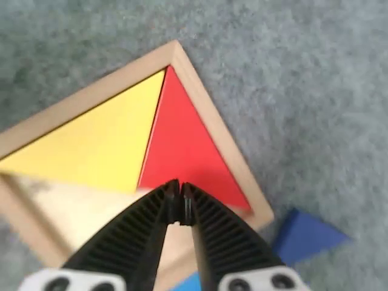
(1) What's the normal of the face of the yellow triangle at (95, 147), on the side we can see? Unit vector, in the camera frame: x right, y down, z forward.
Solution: (0.18, 0.11, -0.98)
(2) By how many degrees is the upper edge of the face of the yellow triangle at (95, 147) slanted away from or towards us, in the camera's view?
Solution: 7 deg towards
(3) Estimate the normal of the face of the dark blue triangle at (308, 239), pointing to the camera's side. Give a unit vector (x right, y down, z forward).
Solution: (0.19, 0.13, -0.97)
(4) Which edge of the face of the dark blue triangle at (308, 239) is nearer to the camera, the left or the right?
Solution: left
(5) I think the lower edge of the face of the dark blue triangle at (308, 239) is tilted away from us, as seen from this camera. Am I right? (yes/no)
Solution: yes
